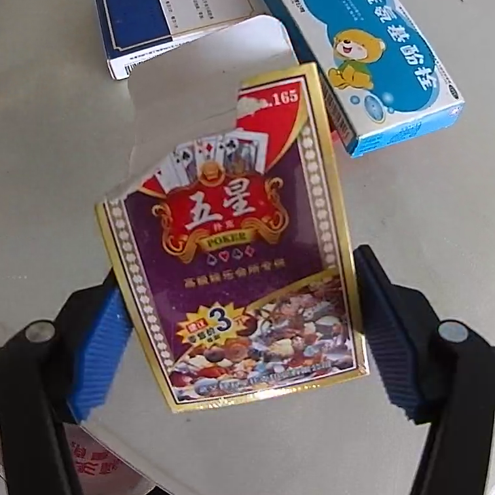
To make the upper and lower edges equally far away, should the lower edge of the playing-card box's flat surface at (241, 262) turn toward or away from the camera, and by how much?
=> Turn it 19 degrees toward the camera.
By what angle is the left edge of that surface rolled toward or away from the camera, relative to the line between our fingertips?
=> 4 degrees toward the camera.
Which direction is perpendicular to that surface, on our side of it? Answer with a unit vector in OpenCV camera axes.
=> x=0.06, y=0.30, z=-0.95
